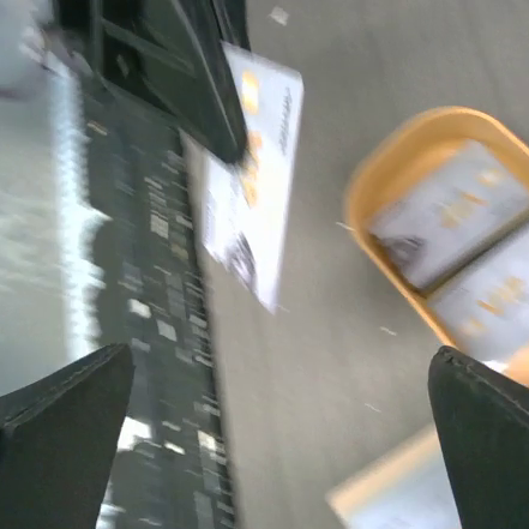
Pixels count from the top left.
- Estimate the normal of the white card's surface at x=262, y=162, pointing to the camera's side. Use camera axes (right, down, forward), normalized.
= x=-0.83, y=0.14, z=-0.54
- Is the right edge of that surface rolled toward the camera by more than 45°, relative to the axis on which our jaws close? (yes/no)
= Yes
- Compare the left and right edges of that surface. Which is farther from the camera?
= The left edge
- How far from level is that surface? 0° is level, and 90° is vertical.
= 36°
